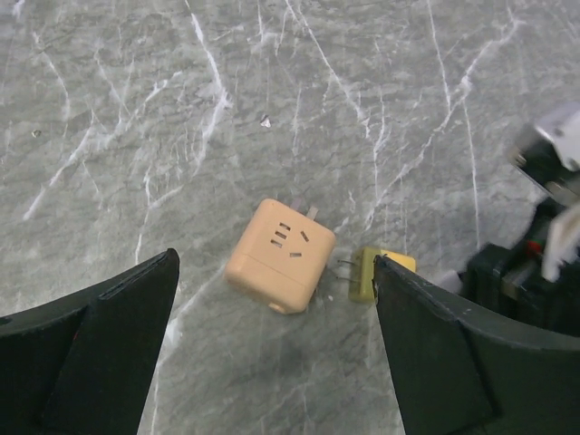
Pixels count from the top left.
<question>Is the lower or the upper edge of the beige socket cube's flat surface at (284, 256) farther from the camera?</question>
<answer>The upper edge</answer>
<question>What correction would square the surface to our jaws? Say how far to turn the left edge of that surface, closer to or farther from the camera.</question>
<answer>Turn it 13° farther from the camera</answer>
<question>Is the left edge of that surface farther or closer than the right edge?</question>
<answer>Closer</answer>
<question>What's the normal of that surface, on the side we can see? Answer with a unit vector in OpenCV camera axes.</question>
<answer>x=0.22, y=-0.29, z=-0.93</answer>
